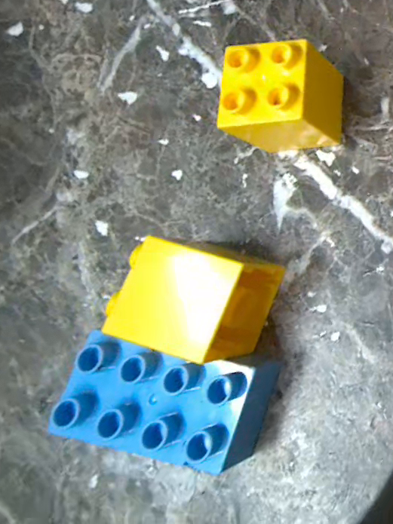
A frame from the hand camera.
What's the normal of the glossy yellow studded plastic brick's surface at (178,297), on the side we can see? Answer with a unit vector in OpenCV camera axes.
(-0.54, -0.08, -0.84)

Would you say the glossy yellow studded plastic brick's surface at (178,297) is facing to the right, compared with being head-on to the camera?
no

